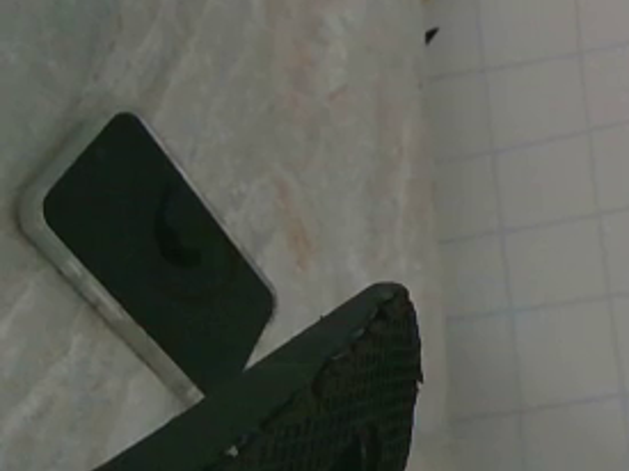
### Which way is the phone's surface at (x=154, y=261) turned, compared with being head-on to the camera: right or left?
Right.

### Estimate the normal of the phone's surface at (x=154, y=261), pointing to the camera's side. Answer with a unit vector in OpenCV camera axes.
(0.83, -0.11, -0.55)

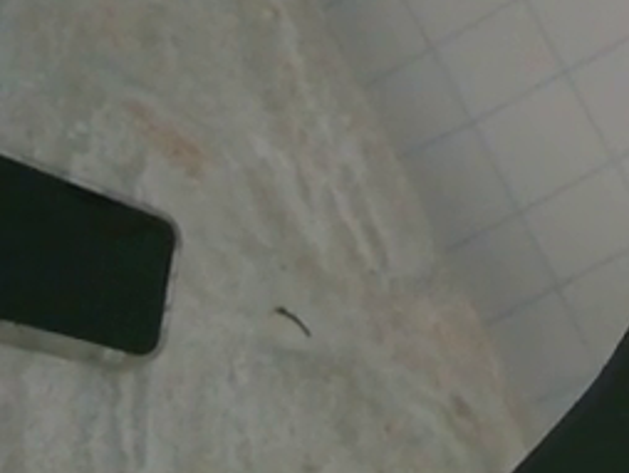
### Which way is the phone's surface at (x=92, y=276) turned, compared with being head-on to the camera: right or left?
Right.

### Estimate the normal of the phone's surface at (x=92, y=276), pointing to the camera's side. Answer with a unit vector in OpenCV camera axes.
(0.71, -0.36, -0.60)

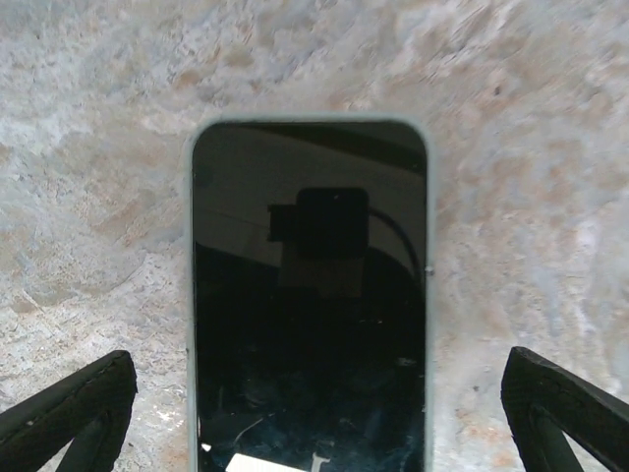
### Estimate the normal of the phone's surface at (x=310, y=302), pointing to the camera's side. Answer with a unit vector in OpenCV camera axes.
(-0.02, 0.05, -1.00)

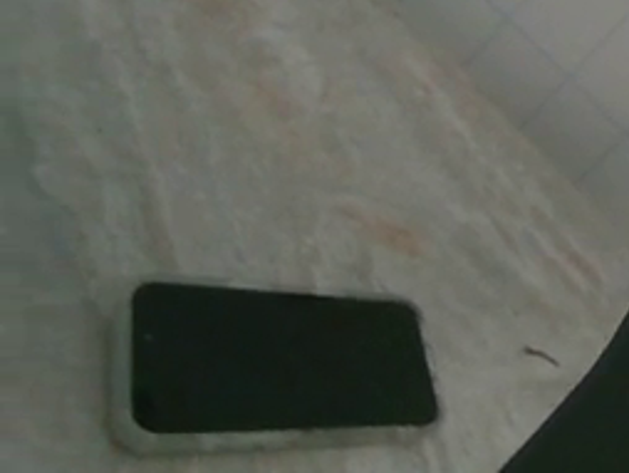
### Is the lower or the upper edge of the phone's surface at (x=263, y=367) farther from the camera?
The upper edge.

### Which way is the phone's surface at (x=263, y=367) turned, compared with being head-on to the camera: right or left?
Right.

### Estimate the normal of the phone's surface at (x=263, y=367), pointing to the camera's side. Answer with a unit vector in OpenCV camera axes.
(0.51, -0.56, -0.65)

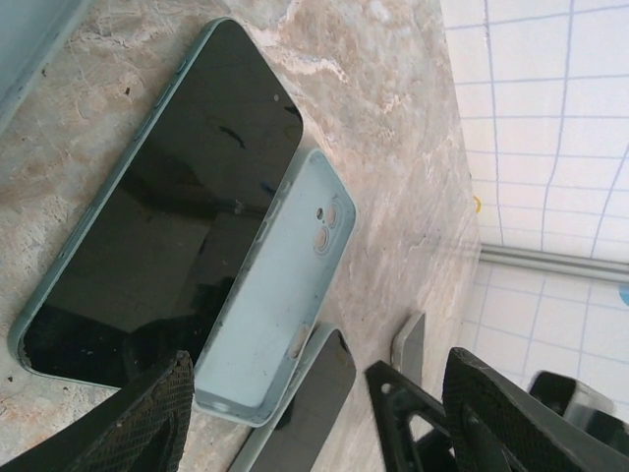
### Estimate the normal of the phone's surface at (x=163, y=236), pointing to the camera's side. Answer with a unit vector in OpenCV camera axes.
(0.82, 0.15, -0.56)

